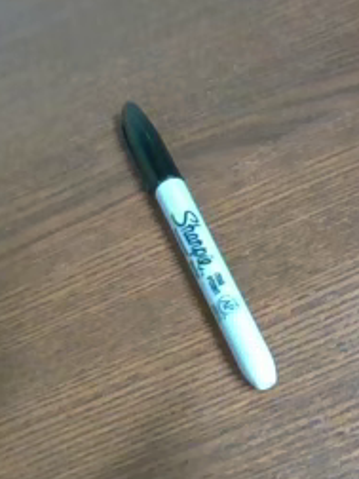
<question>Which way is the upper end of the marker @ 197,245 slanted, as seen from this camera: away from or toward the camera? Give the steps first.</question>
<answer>Ends: upper 125,104; lower 269,388
Axis, lower to upper (right, down, forward): [-0.37, -0.74, 0.56]
Result: Away.</answer>
